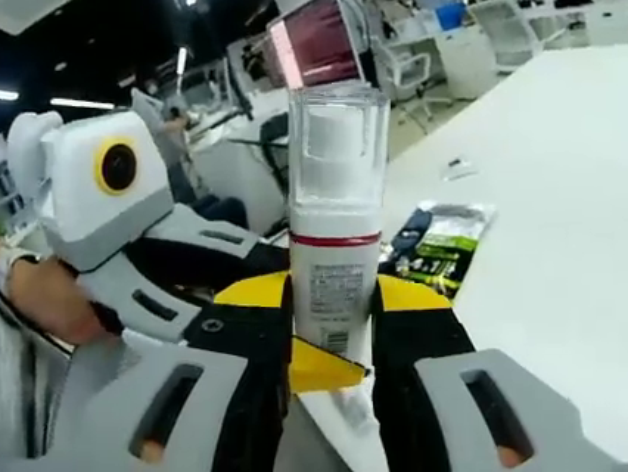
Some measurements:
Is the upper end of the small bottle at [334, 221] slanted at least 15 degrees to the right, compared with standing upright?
yes
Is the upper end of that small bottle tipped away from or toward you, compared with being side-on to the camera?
toward me
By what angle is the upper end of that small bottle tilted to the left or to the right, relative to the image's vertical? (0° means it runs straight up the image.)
2 degrees to the right
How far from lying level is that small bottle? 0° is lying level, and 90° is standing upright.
66 degrees
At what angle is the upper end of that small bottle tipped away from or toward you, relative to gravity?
3 degrees away from me
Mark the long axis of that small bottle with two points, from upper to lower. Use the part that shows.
[338, 83] and [329, 359]
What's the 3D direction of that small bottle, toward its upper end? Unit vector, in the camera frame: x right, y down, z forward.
x=0.01, y=-0.90, z=-0.44
